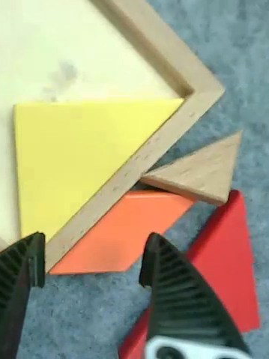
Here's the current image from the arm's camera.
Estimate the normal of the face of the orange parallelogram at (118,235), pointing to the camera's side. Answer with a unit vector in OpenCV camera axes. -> (0.28, 0.19, -0.94)
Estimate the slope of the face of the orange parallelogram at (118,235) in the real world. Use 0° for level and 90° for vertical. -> 2°
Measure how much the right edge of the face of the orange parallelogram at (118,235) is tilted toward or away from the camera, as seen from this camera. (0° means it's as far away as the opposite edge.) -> away from the camera by 15°
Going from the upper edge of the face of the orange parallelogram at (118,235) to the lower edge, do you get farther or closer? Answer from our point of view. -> farther
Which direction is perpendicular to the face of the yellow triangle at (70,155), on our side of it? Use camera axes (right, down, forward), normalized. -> (0.26, 0.19, -0.95)
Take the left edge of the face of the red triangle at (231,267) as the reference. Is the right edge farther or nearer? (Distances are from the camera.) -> farther
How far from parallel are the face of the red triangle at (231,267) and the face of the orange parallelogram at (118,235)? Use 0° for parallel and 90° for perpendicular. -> 1°
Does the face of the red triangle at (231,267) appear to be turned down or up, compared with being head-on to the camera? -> down
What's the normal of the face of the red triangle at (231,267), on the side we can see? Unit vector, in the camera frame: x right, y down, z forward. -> (0.30, 0.18, -0.94)
